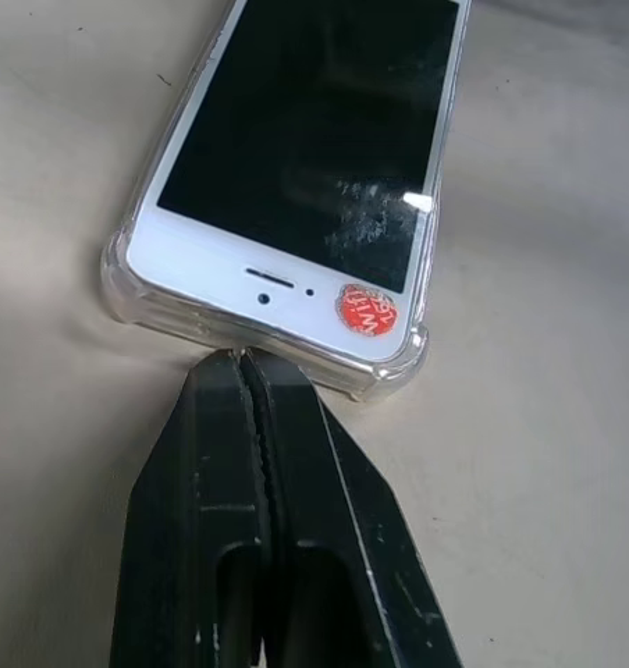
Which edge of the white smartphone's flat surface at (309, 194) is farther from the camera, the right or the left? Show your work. Normal (right, down, forward): (0.34, -0.39, -0.85)
Result: Right.
